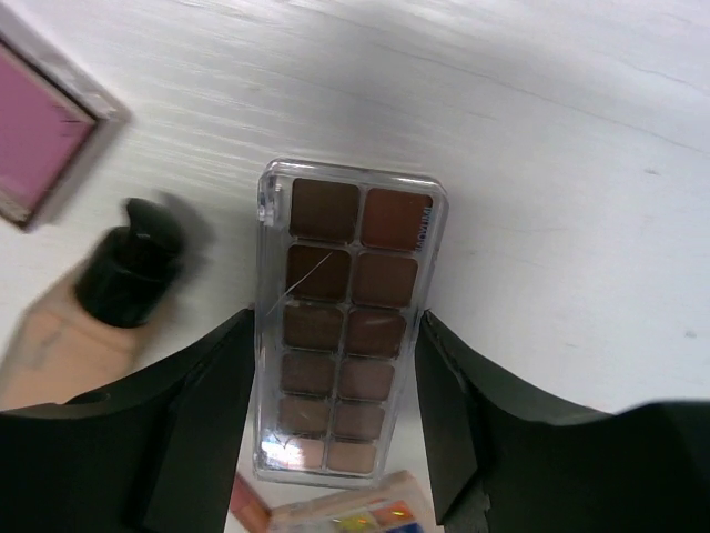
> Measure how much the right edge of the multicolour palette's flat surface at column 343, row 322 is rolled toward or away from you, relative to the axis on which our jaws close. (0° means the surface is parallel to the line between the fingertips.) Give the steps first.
Normal (right, down, forward): [0.01, 0.44, -0.90]
Line between the fingertips: [1.00, 0.01, 0.00]
Result: 1° away
